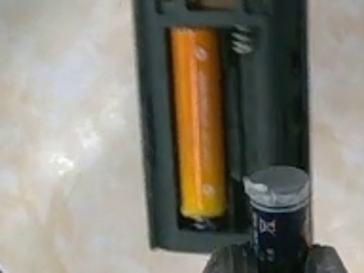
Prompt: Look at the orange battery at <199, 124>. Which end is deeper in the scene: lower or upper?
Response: the lower end

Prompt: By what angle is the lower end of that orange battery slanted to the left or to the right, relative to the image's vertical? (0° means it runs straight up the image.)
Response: 2 degrees to the right

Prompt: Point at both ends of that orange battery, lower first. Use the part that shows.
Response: <202, 220> and <196, 26>

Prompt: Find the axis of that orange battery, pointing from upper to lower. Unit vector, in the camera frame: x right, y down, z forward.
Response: x=0.04, y=0.98, z=0.20

